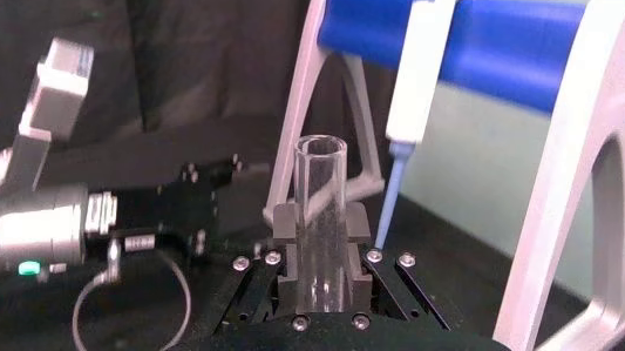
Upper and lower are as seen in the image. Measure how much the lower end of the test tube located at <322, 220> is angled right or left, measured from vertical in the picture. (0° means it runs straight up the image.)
Left by 1 degree.
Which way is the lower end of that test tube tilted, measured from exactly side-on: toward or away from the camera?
Away.
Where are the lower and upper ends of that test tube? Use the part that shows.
<320, 313> and <322, 135>
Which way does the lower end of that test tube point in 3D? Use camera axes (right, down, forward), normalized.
x=-0.02, y=0.97, z=0.25
